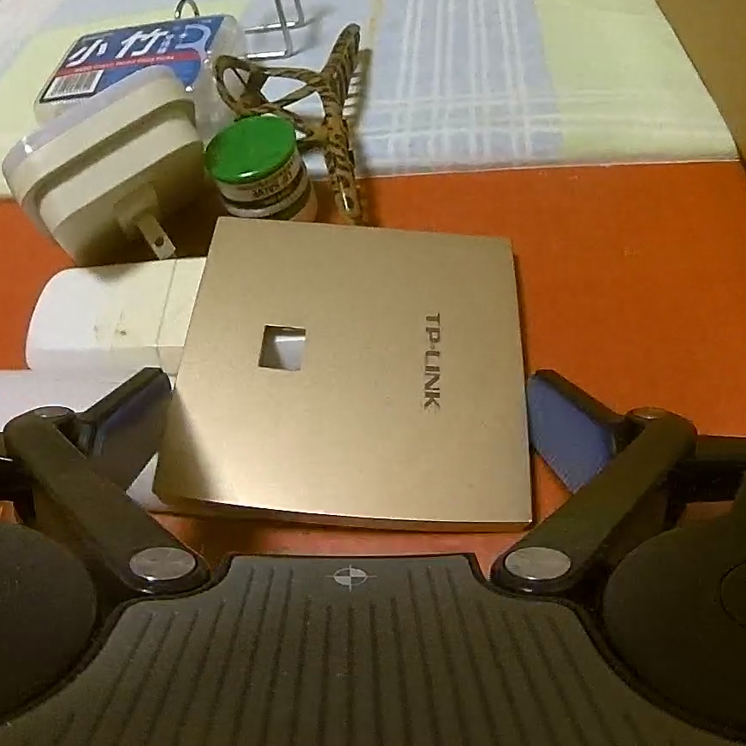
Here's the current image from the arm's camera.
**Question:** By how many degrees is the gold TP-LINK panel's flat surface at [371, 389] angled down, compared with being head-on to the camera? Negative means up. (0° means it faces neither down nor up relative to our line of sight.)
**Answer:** -25

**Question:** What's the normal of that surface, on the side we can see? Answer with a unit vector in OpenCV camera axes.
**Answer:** (0.02, -0.44, -0.90)

